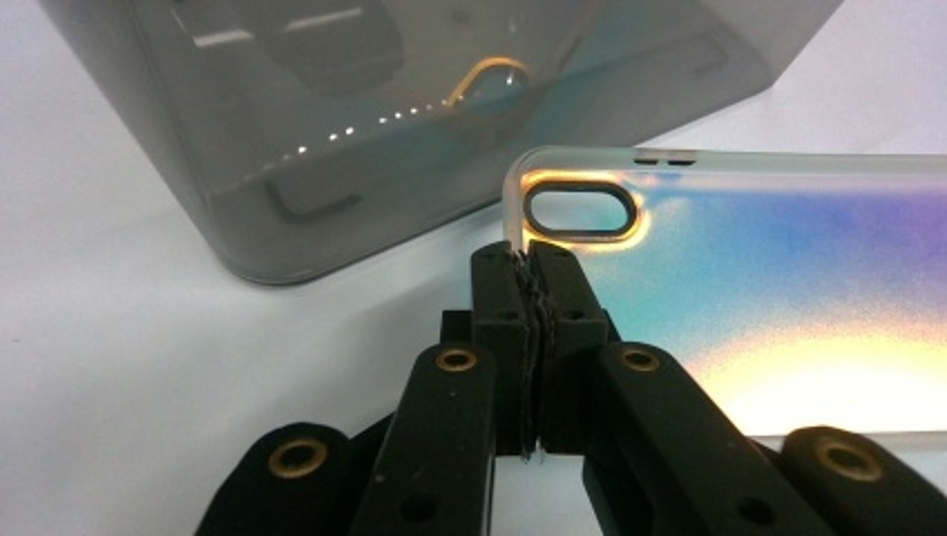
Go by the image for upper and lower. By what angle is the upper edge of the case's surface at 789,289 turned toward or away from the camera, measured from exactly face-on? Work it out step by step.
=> Normal (right, down, forward): (0.01, -0.32, -0.95)
Result: 20° away
